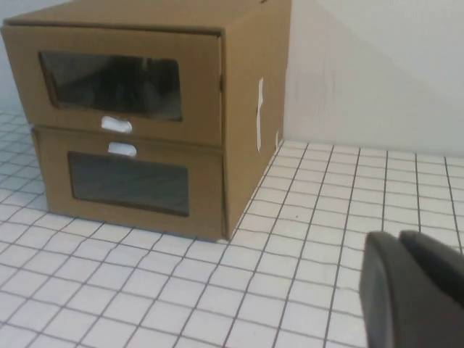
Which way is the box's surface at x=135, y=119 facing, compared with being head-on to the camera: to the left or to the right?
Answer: left
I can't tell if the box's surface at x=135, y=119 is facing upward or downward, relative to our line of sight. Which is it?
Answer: down
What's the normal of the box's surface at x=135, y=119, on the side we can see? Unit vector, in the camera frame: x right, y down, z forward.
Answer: [-0.30, 0.48, -0.83]
